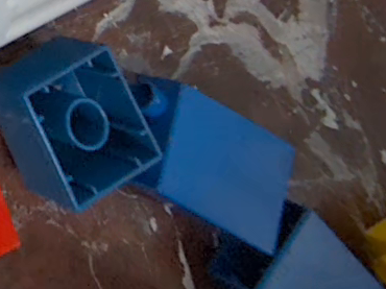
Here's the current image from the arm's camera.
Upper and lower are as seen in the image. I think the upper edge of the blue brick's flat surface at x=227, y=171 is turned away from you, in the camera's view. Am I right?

no

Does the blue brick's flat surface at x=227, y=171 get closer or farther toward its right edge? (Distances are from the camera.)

farther

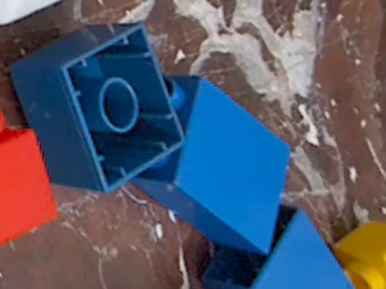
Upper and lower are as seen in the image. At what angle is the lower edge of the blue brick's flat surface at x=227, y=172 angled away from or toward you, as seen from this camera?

3 deg away from me

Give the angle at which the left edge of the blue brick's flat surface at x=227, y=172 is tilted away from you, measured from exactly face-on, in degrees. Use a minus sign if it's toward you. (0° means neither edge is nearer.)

-52

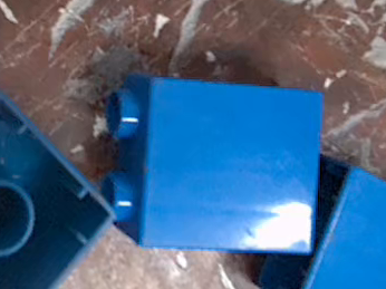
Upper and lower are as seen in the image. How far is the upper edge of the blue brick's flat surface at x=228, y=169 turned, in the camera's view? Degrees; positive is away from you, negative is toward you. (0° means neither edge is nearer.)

-12

